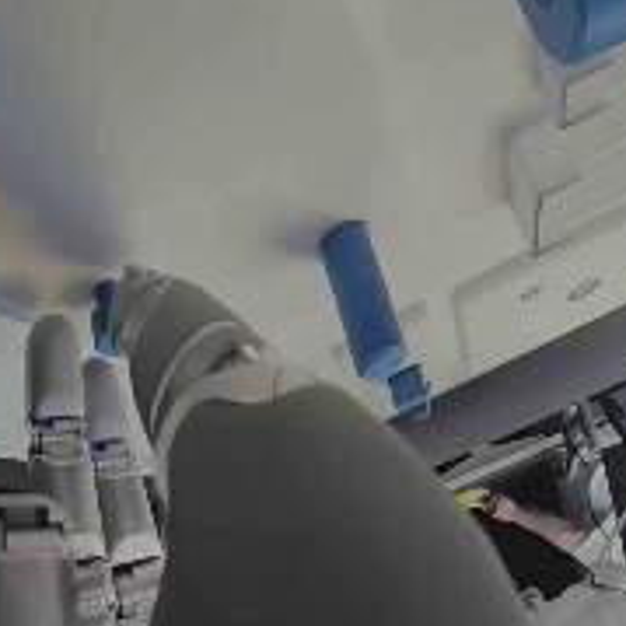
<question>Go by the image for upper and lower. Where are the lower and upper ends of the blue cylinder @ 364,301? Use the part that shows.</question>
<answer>387,377 and 338,226</answer>
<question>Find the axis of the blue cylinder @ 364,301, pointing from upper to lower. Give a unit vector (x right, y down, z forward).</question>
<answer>x=0.29, y=0.82, z=-0.49</answer>
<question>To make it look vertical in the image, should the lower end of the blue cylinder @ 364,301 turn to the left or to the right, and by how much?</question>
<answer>turn it left by 18 degrees</answer>
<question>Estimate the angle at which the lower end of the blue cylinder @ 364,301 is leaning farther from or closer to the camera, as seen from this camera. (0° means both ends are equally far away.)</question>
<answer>closer by 29 degrees</answer>
